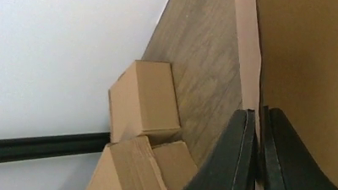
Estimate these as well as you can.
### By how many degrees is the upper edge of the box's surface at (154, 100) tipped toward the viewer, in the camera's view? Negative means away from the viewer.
-24

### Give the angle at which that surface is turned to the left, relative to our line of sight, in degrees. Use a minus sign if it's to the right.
-28

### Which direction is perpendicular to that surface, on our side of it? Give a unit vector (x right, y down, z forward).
(0.46, -0.38, -0.80)

